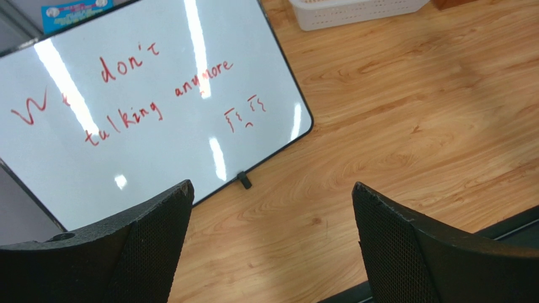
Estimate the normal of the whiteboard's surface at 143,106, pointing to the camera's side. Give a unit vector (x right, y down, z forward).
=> x=0.36, y=0.14, z=-0.92
